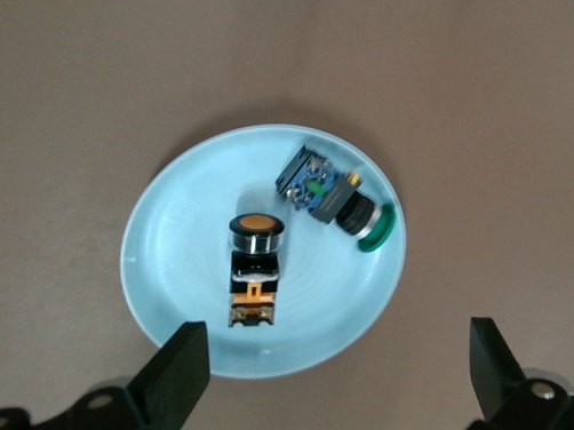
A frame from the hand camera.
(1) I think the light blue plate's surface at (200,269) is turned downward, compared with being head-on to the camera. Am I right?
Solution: Yes.
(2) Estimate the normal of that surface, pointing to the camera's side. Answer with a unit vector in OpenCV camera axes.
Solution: (0.13, 0.39, -0.91)
